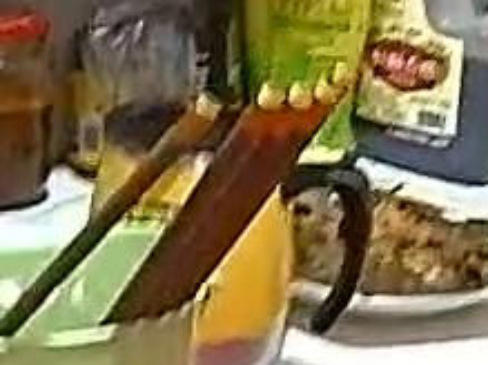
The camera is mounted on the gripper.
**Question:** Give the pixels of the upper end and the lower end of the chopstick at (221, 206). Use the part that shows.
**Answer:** (312, 77) and (127, 334)

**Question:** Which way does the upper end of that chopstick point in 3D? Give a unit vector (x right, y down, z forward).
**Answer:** [0.45, -0.61, -0.65]

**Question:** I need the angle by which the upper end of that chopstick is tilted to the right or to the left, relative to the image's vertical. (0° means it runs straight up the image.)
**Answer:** 36 deg to the right

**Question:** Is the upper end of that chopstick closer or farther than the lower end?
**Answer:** closer

